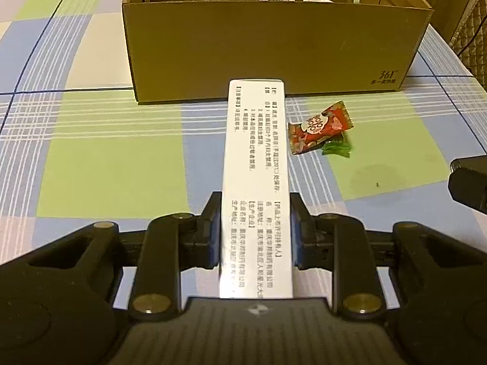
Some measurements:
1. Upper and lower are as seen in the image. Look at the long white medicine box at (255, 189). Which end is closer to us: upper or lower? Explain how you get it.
Ends: lower (257, 298); upper (253, 79)
Axis, upper to lower (right, down, forward): x=0.00, y=0.90, z=-0.44
Result: Lower
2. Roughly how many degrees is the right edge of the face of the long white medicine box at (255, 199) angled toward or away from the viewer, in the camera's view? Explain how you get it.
Normal (right, down, forward): x=-0.01, y=-0.44, z=-0.90
Result: 1° away
